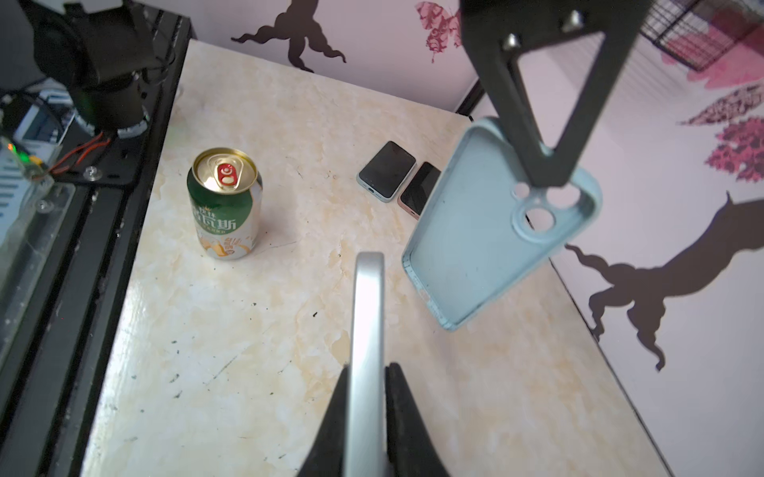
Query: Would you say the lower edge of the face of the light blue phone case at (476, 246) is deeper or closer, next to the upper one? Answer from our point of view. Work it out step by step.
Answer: Normal (right, down, forward): [-0.80, 0.30, -0.53]
Result: Deeper.
